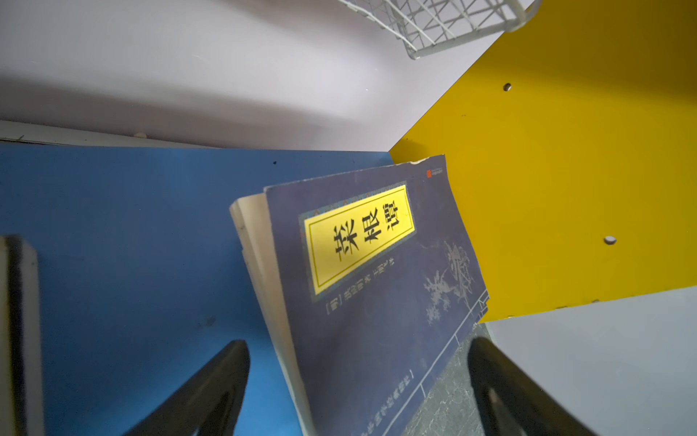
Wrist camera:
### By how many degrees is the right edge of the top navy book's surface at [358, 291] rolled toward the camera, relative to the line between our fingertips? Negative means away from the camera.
-42

